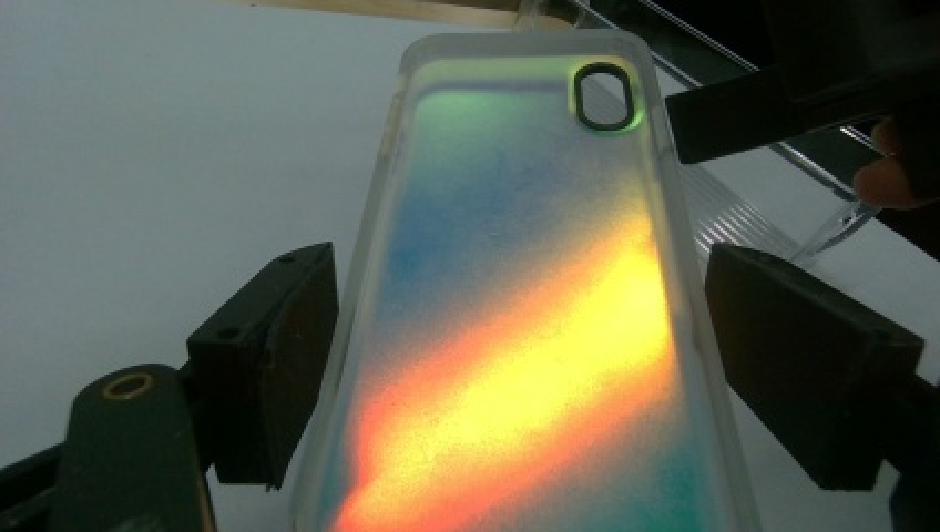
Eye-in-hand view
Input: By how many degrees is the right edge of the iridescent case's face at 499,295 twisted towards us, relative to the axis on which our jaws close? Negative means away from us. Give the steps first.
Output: Normal (right, down, forward): x=-0.05, y=-0.46, z=-0.89
Line between the fingertips: x=1.00, y=0.01, z=0.00
Result: 3
